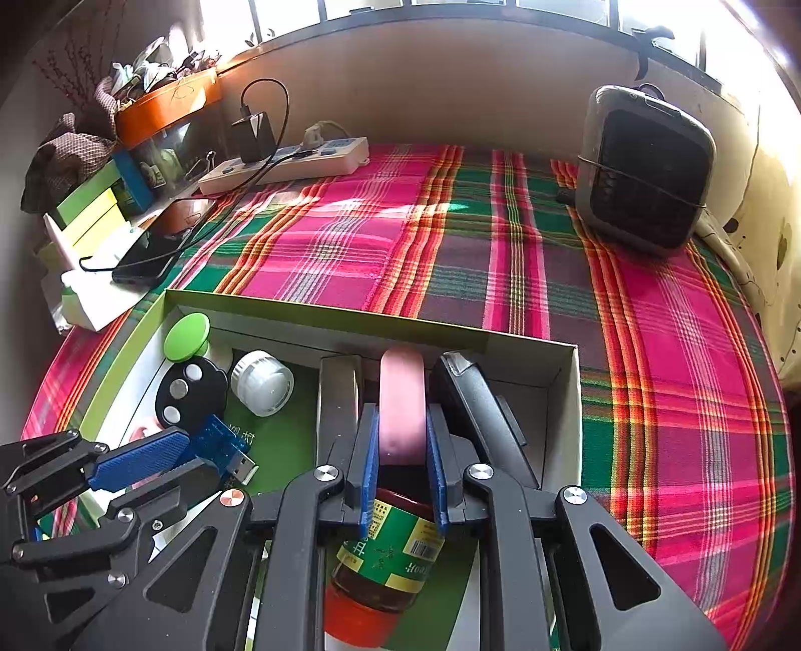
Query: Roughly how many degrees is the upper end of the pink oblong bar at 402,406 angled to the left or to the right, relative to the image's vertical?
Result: to the left by 1°
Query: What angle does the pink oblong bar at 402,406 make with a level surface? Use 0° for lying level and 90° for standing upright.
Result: 7°
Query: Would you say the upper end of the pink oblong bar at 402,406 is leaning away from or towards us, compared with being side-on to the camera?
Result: away from us
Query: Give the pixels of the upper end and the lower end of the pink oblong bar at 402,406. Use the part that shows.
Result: 401,347 and 403,465
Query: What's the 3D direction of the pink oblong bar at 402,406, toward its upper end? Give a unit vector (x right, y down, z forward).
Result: (-0.01, -0.84, 0.54)
